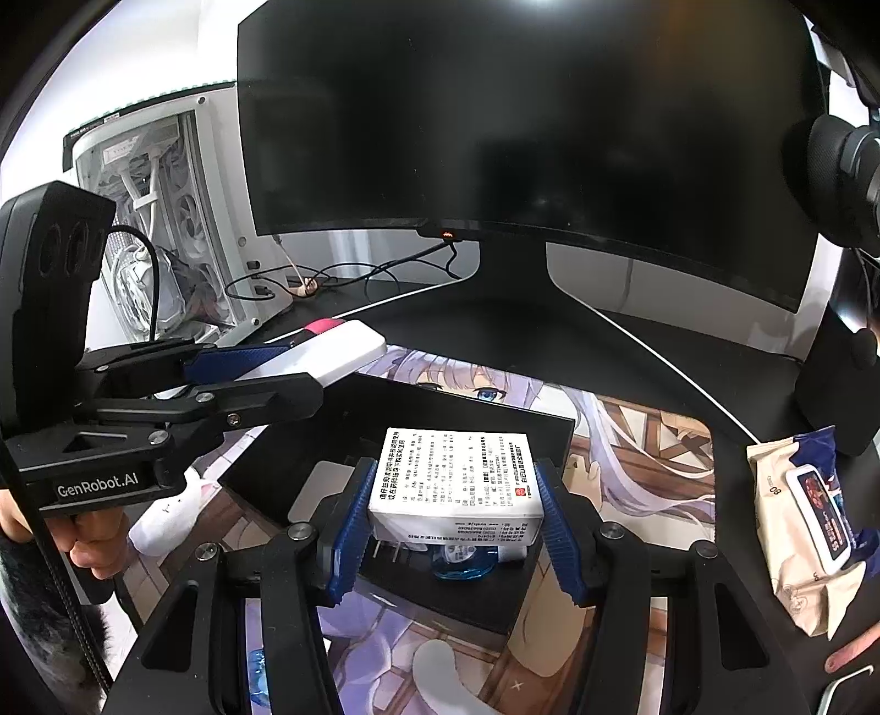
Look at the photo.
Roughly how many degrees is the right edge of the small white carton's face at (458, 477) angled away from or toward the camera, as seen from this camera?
4 deg away
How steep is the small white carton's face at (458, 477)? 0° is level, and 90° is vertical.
9 deg
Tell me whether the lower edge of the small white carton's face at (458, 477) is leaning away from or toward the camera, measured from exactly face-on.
Toward
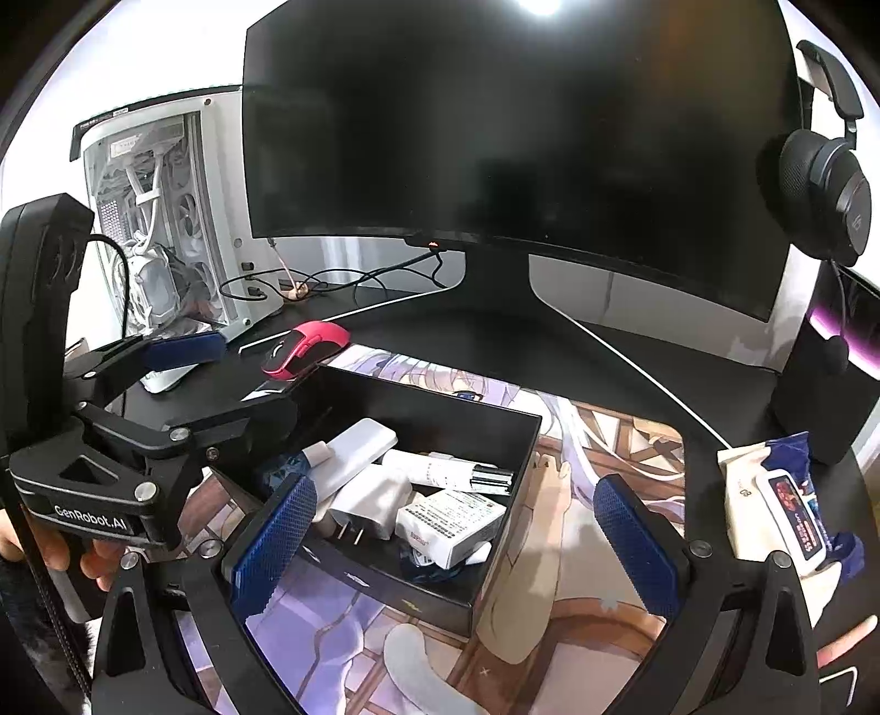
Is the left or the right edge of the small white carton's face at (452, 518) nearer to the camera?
Left
